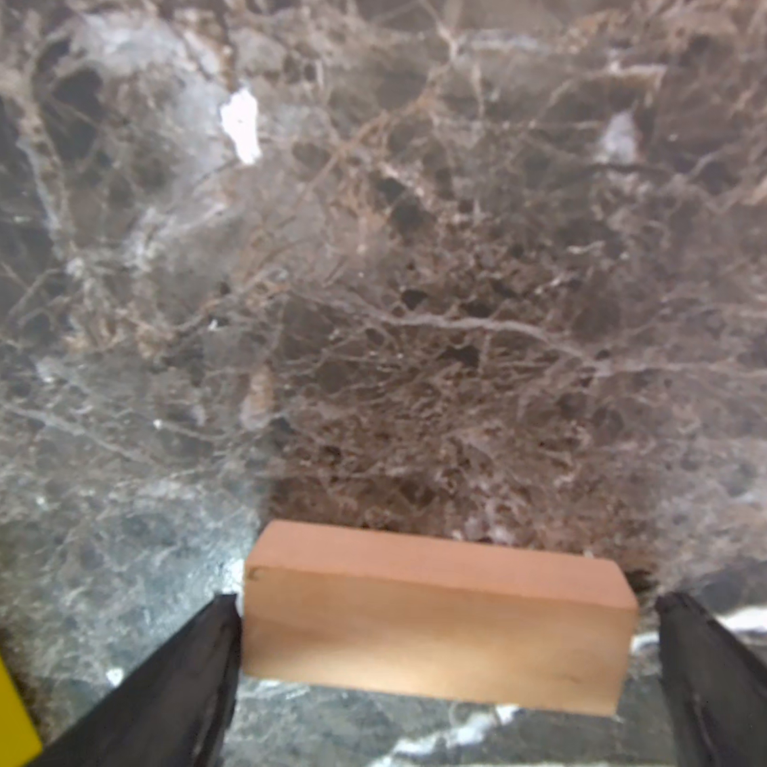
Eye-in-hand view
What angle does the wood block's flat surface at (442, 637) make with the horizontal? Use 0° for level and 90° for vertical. 3 deg
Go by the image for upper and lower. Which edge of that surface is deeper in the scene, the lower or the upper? the lower edge
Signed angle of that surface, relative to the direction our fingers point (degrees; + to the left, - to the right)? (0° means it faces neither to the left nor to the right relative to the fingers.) 0
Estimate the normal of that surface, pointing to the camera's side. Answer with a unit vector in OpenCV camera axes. (-0.14, 0.22, -0.97)
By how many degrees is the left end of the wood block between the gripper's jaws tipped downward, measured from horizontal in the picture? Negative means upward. -7
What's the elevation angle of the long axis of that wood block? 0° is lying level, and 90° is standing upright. 0 deg
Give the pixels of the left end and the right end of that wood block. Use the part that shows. (236, 596) and (640, 647)
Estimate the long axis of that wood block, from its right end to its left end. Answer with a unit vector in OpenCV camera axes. (-0.98, -0.13, 0.12)
